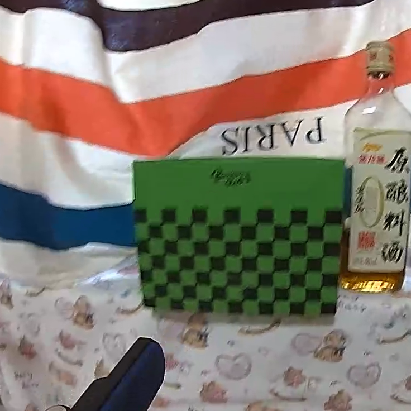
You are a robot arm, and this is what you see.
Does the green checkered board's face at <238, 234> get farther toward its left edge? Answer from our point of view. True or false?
True.

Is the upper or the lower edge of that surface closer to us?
Upper.

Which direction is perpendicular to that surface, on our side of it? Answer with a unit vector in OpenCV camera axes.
x=-0.23, y=0.15, z=-0.96

